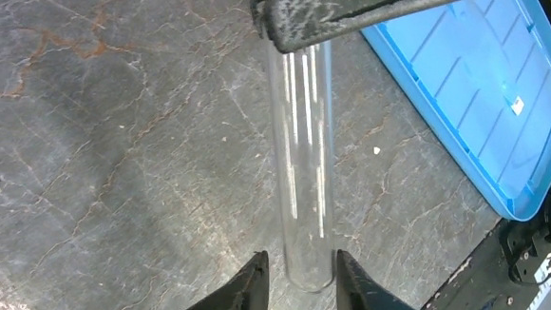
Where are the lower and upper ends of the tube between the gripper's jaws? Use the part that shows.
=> (313, 291) and (296, 36)
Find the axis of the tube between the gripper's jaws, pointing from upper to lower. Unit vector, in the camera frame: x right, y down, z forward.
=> [0.09, 0.96, 0.27]
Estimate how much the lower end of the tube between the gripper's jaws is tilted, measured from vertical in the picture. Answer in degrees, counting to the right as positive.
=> 4
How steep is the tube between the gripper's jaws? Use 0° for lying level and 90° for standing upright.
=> 20°
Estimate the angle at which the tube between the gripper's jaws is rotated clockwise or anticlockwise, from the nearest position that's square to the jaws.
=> 4° anticlockwise
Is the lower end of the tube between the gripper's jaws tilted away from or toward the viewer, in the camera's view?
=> away
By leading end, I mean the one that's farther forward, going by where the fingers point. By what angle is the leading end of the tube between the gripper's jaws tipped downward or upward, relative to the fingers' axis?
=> 65° up
